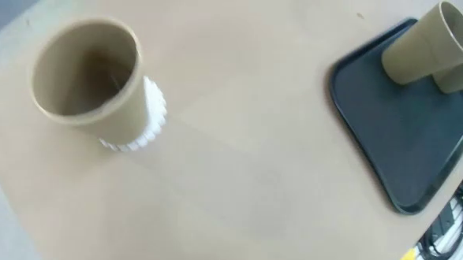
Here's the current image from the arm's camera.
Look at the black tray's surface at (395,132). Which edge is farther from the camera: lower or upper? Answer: The upper edge.
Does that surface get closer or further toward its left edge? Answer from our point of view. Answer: Closer.
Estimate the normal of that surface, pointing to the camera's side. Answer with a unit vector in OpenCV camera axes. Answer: [0.21, -0.23, -0.95]
